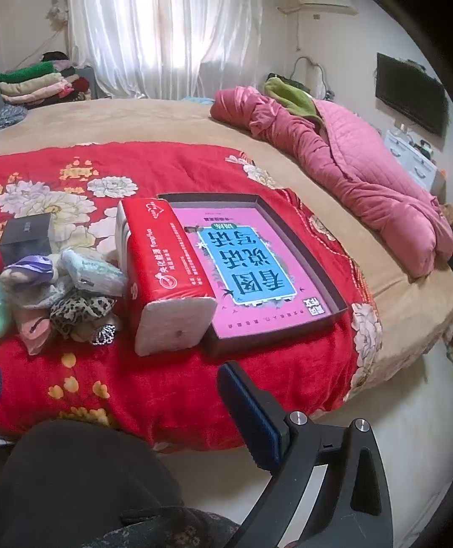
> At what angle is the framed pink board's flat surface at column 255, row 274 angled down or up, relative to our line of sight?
Up by 48 deg.
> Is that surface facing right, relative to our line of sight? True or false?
True.
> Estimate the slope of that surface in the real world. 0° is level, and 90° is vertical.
1 deg.
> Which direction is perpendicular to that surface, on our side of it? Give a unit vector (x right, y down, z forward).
x=0.26, y=-0.70, z=-0.66
